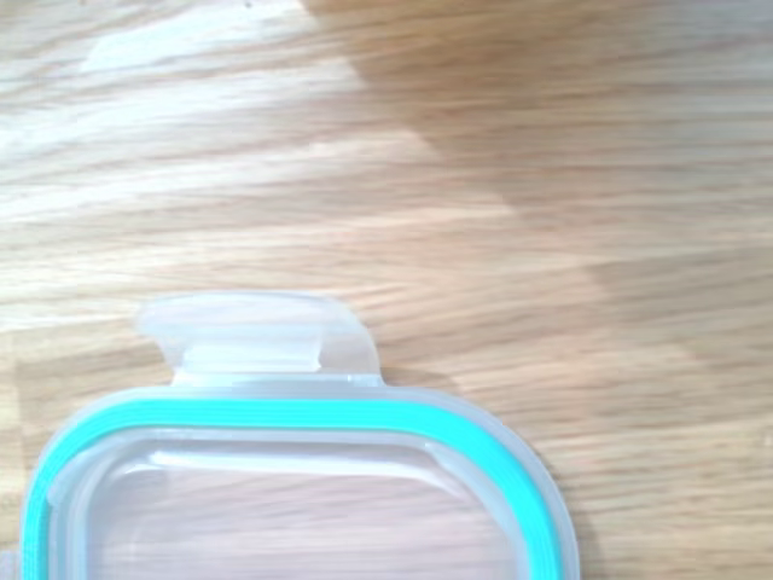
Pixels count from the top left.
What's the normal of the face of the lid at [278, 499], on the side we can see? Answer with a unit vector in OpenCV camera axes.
[-0.24, -0.01, -0.97]

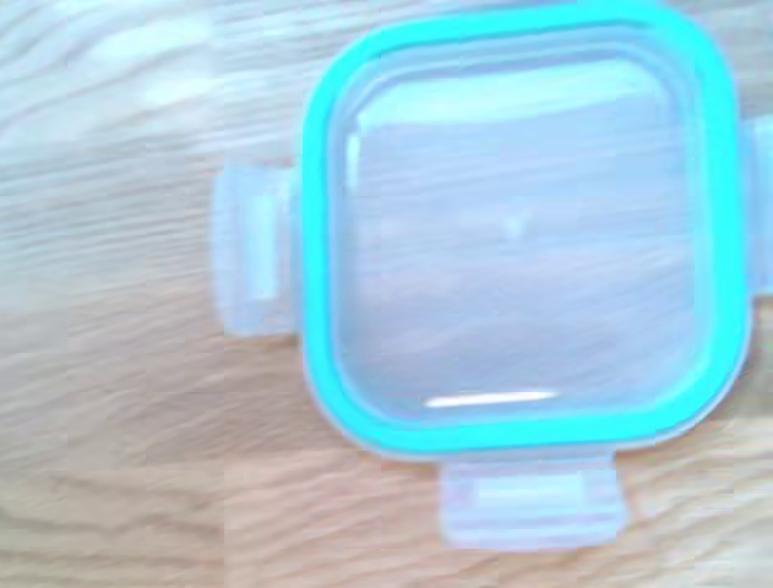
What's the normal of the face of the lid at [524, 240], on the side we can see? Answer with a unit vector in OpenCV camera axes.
[-0.08, -0.08, -0.99]

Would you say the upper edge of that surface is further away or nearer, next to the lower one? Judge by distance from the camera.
Further away

